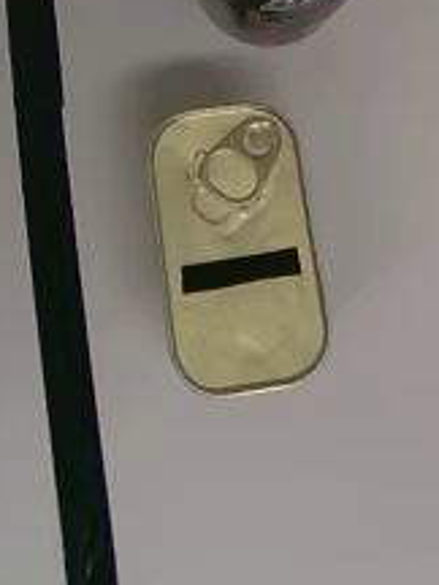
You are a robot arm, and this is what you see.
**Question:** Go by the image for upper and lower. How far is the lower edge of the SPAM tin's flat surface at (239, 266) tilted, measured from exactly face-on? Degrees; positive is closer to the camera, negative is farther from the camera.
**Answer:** 5

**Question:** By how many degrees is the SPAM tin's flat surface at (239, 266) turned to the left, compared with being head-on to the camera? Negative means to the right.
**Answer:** -3

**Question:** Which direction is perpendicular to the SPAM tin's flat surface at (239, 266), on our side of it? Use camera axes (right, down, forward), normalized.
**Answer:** x=0.04, y=-0.07, z=-1.00

